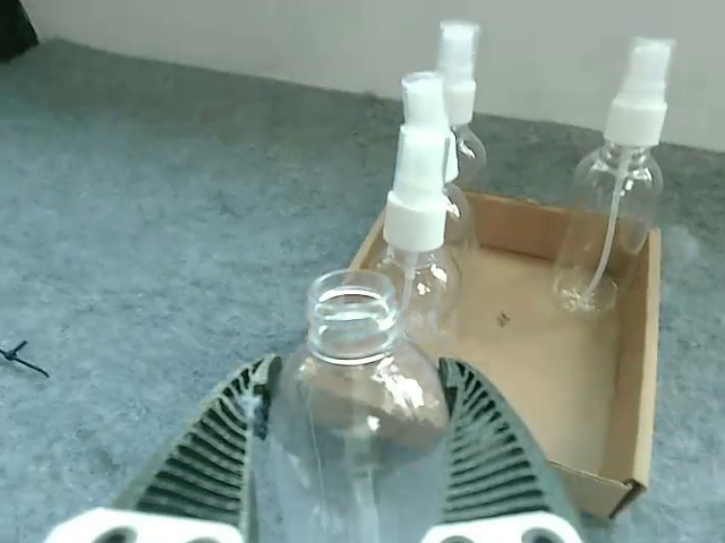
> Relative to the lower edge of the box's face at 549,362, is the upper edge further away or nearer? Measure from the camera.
further away
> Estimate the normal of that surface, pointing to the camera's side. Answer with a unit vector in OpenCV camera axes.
[-0.09, -0.69, -0.72]
